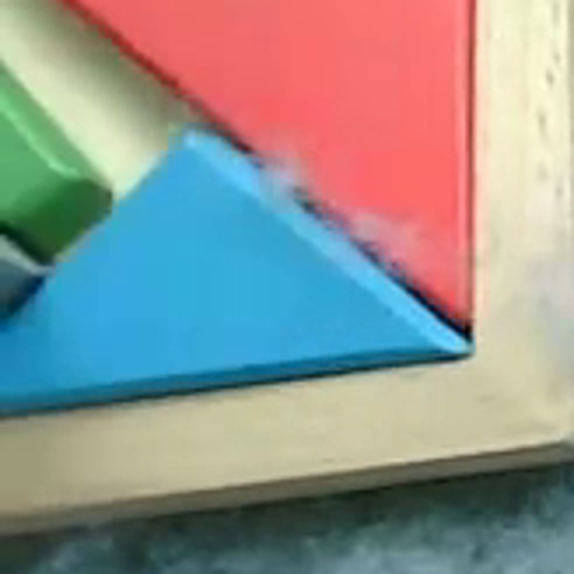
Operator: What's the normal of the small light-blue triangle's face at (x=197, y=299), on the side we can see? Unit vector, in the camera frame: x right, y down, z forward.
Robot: x=-0.40, y=-0.30, z=-0.87
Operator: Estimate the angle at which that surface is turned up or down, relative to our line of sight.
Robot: 19° up
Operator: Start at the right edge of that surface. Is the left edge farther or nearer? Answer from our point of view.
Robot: farther
